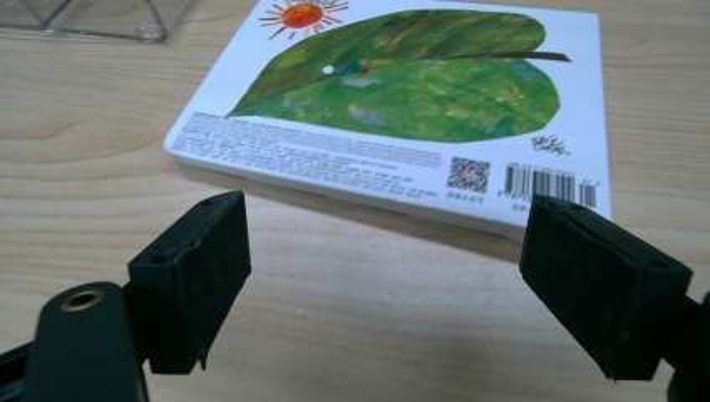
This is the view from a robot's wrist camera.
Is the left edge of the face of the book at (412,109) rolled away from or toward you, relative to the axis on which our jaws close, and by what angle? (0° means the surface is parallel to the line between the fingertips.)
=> 6° away from me
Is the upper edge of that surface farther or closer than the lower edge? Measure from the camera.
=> farther
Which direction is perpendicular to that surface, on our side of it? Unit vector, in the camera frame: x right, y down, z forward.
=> [-0.09, -0.50, -0.86]
